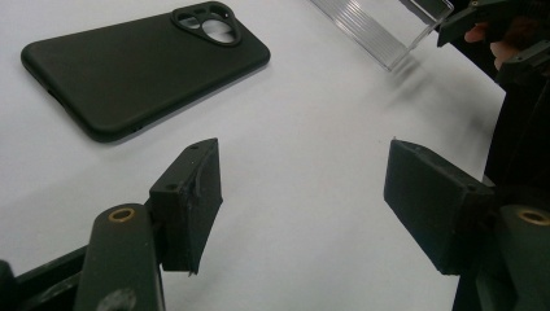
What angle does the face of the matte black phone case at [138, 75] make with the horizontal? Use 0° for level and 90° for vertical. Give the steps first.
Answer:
Normal (right, down, forward): [0.40, -0.49, -0.78]
Up: [0.40, -0.49, -0.77]
Result: 1°
